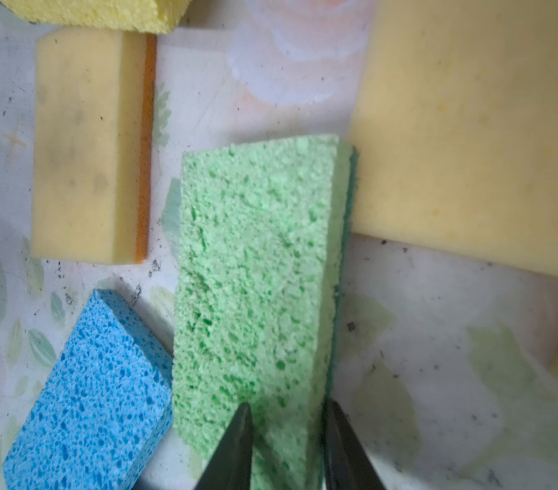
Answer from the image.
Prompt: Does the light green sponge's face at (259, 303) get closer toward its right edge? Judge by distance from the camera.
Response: yes

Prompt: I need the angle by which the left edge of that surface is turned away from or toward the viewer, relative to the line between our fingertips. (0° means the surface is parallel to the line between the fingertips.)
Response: 36 deg away

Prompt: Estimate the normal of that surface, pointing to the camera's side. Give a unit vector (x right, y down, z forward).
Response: x=-0.61, y=0.01, z=-0.80

